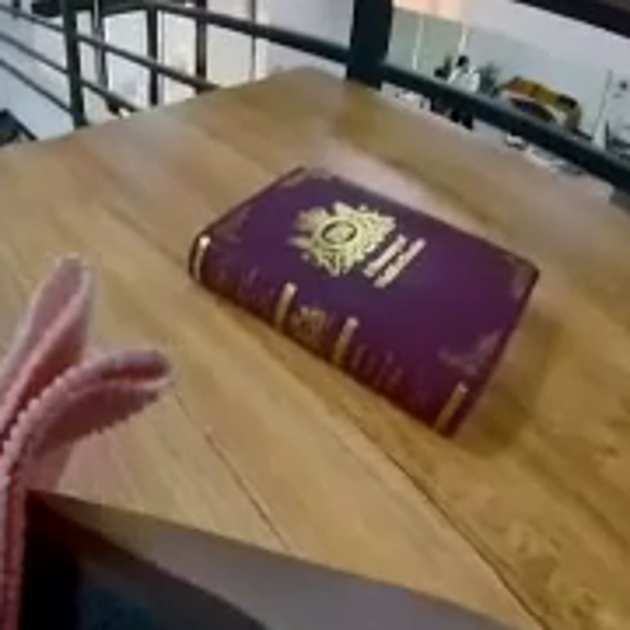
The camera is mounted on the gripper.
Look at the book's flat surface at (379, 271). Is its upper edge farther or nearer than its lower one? Farther
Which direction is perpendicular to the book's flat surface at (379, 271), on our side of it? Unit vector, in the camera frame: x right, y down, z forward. x=0.18, y=-0.71, z=-0.68
